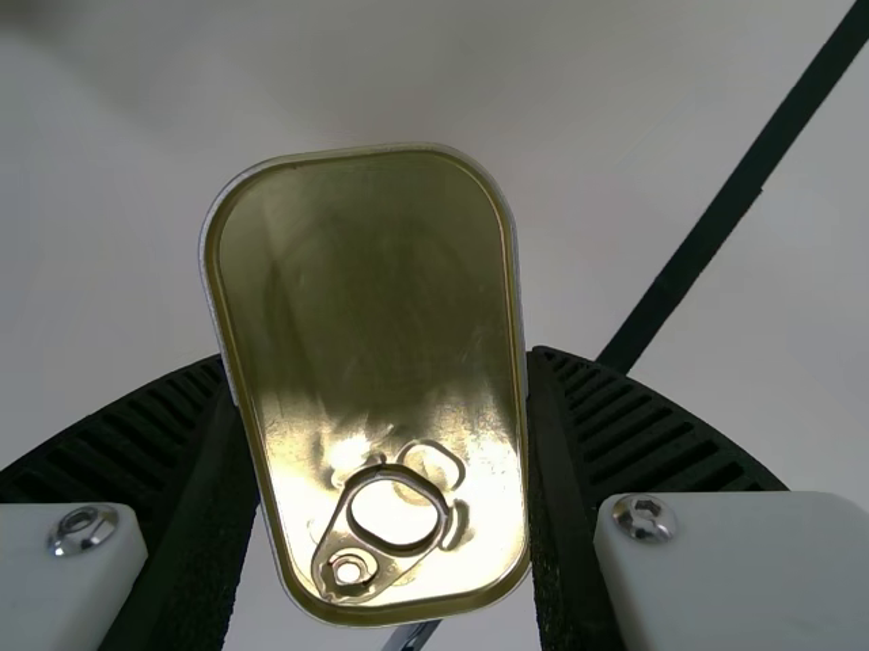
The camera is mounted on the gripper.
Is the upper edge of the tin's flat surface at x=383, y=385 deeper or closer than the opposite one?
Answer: closer
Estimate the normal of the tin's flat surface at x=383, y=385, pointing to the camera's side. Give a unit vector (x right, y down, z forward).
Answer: x=0.09, y=0.13, z=-0.99
